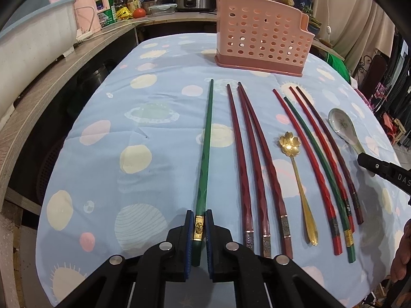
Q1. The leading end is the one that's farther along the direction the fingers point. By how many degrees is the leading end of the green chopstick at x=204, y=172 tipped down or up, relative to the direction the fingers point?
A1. Up by 46°.

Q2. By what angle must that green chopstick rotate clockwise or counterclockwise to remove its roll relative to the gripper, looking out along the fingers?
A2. Turn it counterclockwise by 7°.

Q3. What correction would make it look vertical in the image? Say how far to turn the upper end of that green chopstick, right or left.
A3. Turn it left by 5°.

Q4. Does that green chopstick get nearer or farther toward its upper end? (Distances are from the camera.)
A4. Farther.

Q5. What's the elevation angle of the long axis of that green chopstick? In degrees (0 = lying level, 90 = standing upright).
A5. 0°.

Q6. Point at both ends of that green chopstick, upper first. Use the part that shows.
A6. x=212, y=79 and x=195, y=266

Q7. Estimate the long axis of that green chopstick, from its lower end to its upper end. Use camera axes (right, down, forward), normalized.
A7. x=0.07, y=-0.82, z=0.57

